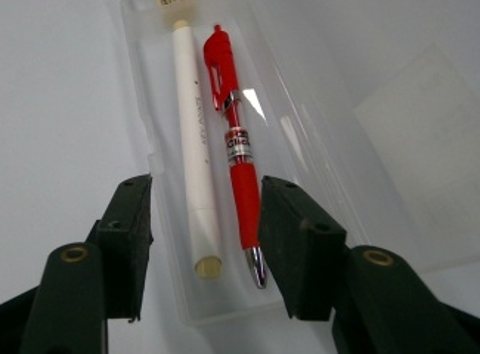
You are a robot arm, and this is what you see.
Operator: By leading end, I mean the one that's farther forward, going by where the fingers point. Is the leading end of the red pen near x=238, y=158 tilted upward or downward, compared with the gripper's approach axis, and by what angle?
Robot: Upward by 47°
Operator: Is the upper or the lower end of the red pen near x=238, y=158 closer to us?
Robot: The lower end
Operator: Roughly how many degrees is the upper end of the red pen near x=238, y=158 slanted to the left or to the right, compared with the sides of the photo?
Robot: To the left by 10°
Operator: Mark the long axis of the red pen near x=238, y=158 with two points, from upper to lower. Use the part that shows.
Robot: x=215, y=26 and x=260, y=288
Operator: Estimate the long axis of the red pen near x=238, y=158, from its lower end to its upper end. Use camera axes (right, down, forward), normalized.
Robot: x=-0.15, y=-0.90, z=0.40
